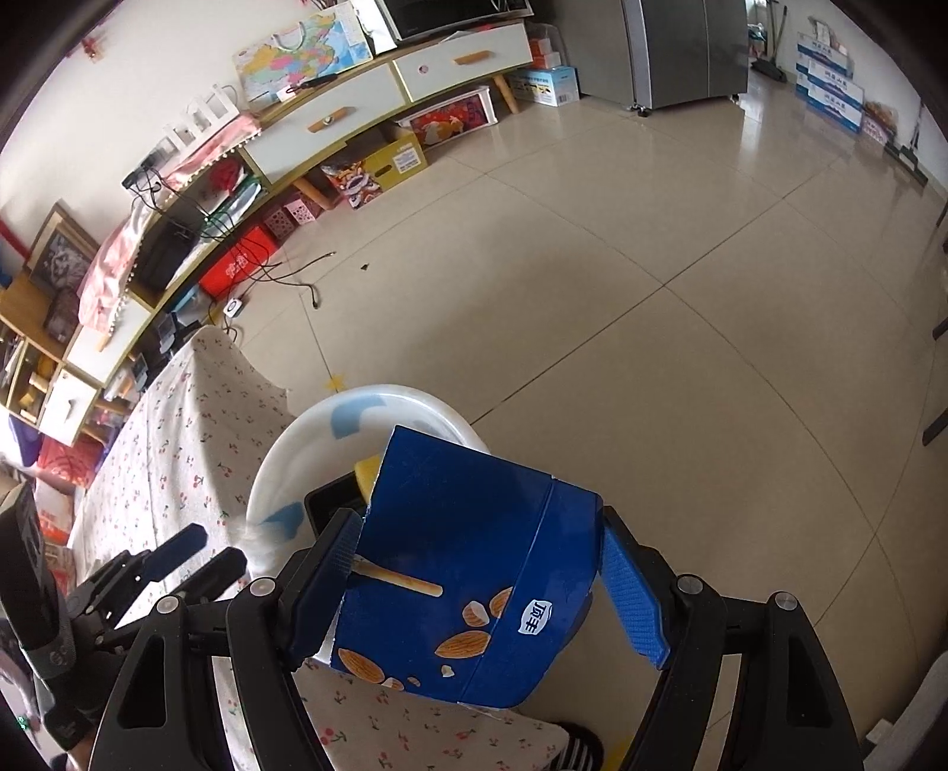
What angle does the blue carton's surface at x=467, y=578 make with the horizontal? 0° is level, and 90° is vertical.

24°

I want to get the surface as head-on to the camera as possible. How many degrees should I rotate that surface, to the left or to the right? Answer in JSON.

{"turn": "left", "degrees": 3}

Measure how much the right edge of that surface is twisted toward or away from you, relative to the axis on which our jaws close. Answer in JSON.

{"direction": "away", "degrees": 4}

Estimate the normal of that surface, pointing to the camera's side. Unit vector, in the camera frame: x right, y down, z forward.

[0.07, -0.23, -0.97]

